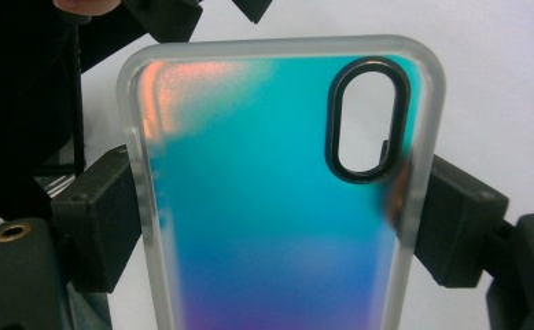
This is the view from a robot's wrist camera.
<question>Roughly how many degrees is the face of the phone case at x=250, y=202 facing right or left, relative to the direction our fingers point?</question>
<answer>6 degrees left</answer>
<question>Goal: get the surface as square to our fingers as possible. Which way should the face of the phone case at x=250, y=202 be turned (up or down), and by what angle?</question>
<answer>Turn it 6 degrees up</answer>
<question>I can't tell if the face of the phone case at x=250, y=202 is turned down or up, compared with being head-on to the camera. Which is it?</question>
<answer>Down</answer>
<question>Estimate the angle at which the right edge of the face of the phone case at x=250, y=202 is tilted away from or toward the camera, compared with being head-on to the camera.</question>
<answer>5 degrees toward</answer>
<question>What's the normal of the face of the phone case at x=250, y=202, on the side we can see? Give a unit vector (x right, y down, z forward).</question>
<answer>[-0.02, 0.40, -0.91]</answer>
